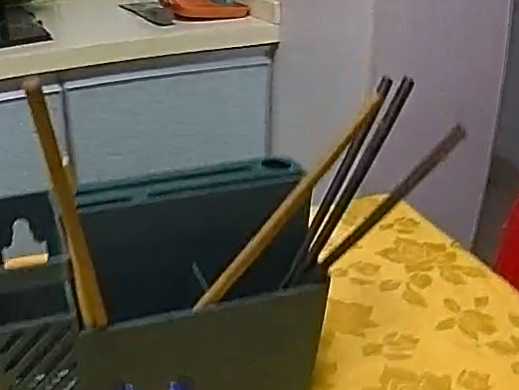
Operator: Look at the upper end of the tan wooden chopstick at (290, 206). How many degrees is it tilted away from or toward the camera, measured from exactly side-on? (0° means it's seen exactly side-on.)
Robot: 12° toward
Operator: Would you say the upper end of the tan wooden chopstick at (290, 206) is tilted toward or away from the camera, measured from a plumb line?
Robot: away
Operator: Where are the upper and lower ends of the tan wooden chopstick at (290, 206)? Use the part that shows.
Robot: (379, 99) and (198, 312)
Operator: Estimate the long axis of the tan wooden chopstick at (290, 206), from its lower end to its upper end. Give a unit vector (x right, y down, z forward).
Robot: [0.63, -0.75, -0.21]
